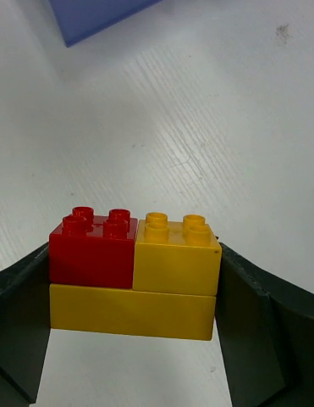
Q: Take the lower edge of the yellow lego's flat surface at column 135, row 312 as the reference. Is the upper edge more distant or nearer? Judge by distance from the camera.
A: nearer
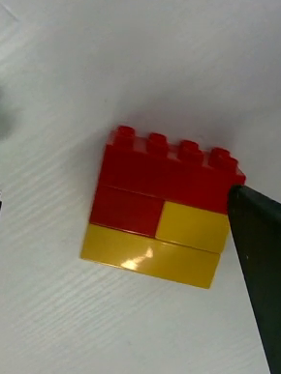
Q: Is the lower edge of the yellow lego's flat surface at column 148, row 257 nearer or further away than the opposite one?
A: further away
